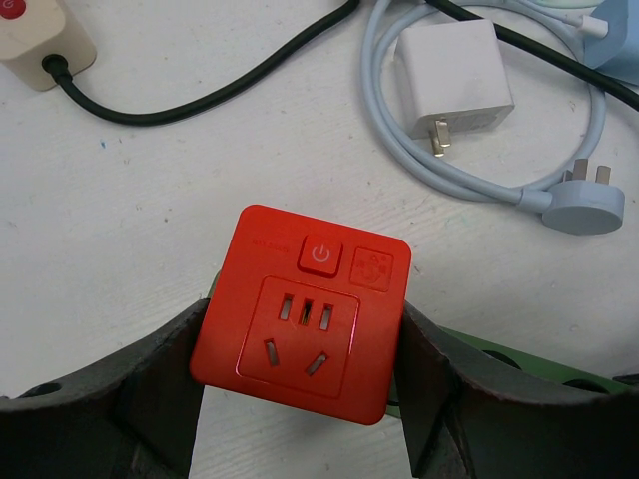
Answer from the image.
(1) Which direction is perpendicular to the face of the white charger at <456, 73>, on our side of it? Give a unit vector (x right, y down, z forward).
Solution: x=-0.03, y=-0.18, z=-0.98
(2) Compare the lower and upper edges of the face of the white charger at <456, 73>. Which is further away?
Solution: upper
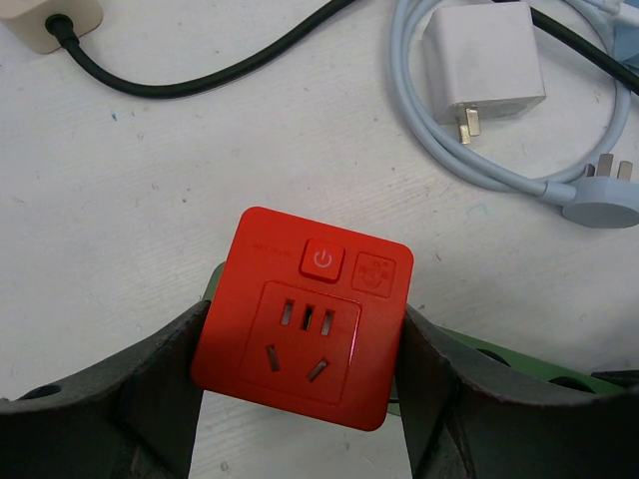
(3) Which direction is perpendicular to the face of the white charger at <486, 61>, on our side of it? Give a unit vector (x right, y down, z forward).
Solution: x=0.02, y=-0.09, z=-1.00
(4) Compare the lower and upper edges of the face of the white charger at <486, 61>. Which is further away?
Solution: upper
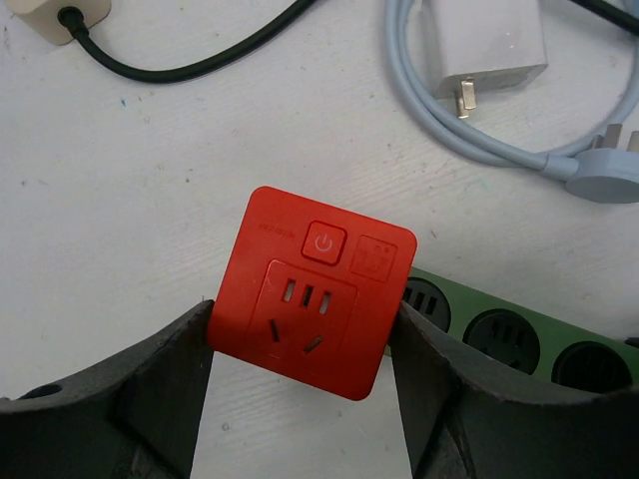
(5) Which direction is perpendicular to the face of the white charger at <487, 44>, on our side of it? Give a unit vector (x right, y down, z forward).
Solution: x=-0.08, y=-0.05, z=-1.00
